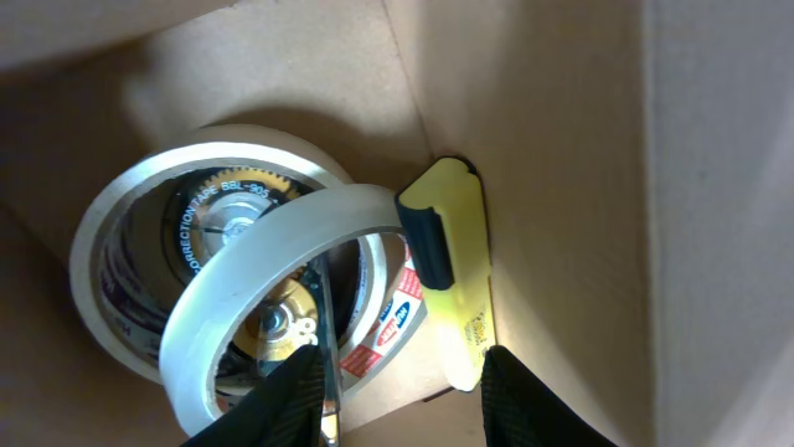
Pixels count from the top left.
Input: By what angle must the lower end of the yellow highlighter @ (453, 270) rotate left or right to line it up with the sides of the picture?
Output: Turn it left by 10°.
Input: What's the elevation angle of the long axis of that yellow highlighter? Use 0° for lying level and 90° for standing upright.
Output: 6°.
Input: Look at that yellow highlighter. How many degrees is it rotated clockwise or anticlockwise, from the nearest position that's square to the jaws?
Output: Anticlockwise by 12°.
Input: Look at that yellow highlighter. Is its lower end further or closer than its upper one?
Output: Further.
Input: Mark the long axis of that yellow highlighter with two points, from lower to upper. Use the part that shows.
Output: (474, 390) and (434, 159)
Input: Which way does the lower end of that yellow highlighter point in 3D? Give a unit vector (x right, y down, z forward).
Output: [0.21, 0.80, 0.56]
